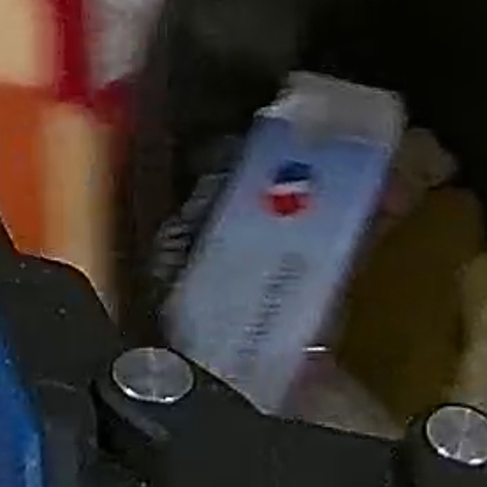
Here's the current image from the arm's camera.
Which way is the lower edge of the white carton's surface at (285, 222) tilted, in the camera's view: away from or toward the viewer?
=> toward
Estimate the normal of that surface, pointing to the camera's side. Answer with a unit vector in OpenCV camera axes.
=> x=0.18, y=-0.31, z=-0.93
